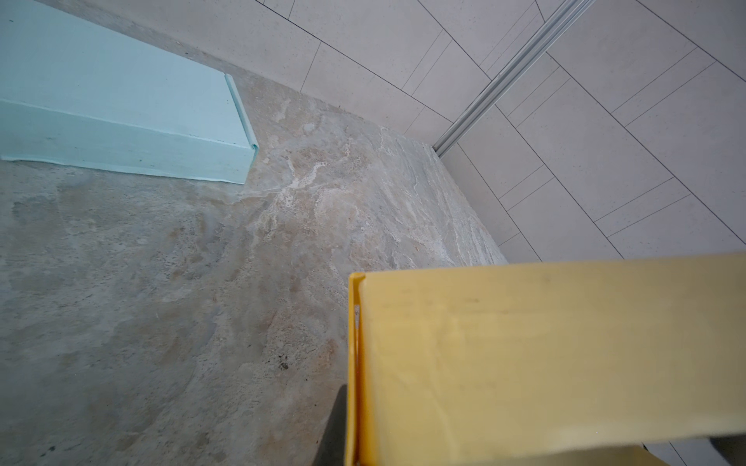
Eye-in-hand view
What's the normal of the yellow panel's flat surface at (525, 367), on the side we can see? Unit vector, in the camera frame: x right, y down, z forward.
(0.05, -0.62, -0.78)
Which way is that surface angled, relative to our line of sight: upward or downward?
Up.
